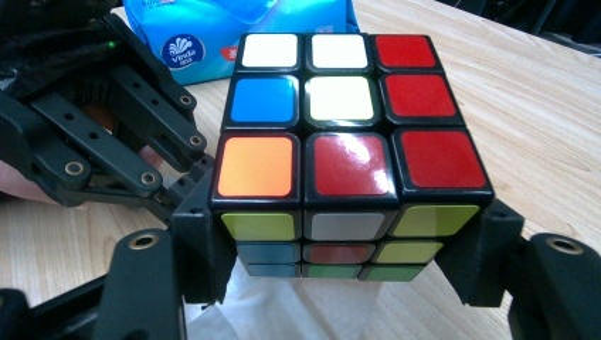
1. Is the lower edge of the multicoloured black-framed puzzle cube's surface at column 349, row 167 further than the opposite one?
no
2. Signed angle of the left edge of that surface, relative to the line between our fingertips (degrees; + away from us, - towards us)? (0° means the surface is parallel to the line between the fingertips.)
1
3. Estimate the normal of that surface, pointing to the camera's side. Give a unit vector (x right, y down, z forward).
[-0.01, -0.54, -0.84]
